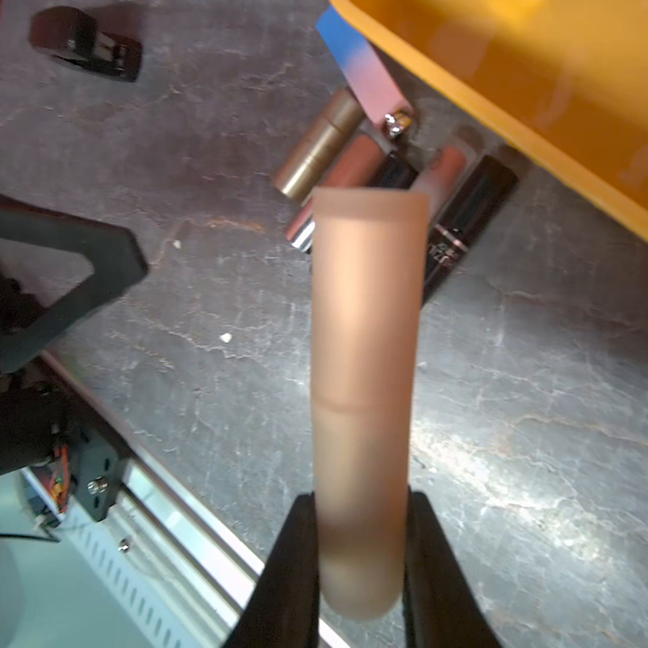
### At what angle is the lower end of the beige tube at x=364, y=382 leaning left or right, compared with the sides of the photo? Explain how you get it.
Ends: lower x=355, y=618; upper x=371, y=188
Result: 2° left

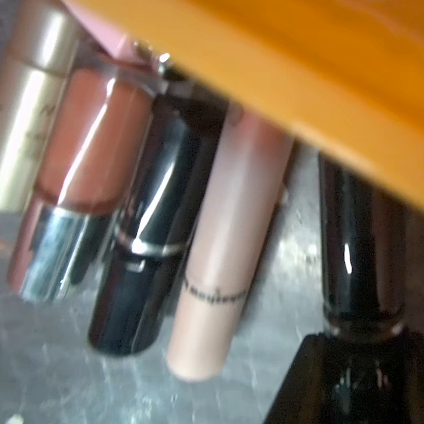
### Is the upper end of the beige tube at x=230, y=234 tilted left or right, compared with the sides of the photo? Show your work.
Ends: upper x=265, y=114; lower x=188, y=380
Result: right

